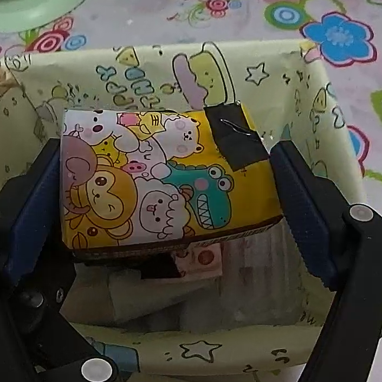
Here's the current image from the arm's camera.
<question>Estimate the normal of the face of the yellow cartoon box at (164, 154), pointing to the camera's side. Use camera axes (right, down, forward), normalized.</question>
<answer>[0.17, -0.42, -0.89]</answer>
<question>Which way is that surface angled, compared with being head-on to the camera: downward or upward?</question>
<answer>Upward</answer>
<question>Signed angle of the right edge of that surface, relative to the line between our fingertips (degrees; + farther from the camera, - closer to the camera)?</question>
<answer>7</answer>
